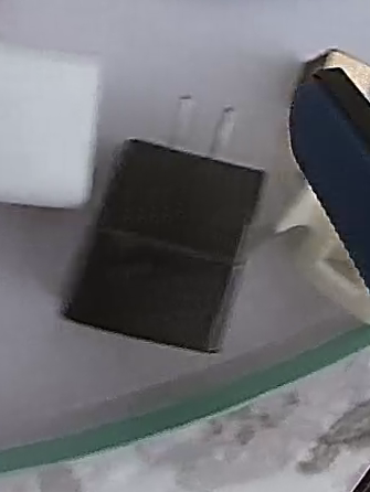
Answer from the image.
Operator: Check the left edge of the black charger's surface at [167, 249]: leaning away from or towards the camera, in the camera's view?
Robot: Towards the camera.
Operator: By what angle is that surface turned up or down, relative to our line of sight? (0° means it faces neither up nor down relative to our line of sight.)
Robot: Down by 5 degrees.
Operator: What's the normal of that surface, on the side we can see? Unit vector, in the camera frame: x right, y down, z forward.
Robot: x=0.20, y=0.08, z=-0.98
